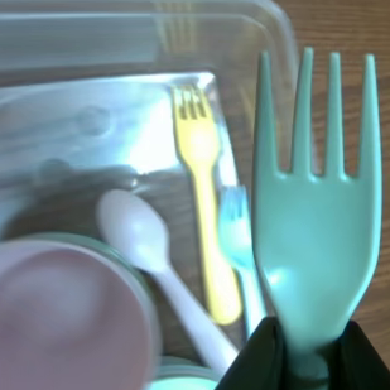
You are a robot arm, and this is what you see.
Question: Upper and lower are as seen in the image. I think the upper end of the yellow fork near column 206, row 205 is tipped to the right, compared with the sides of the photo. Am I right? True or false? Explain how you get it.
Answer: Ends: upper column 189, row 86; lower column 223, row 324
Result: False

